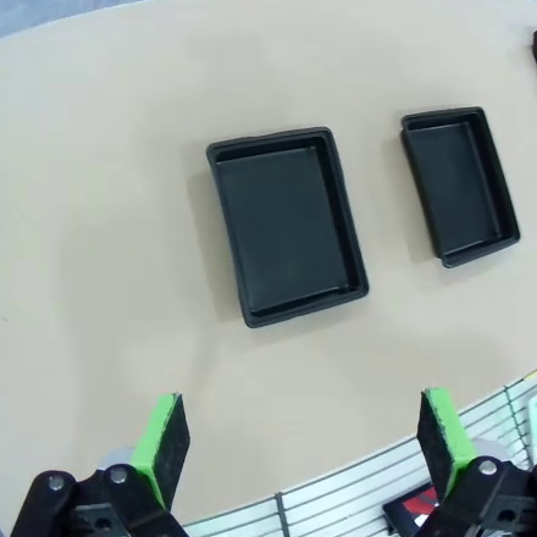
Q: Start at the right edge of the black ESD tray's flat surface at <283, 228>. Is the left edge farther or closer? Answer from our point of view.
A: Closer.
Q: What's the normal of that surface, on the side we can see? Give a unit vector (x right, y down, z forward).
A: (0.22, -0.03, -0.97)
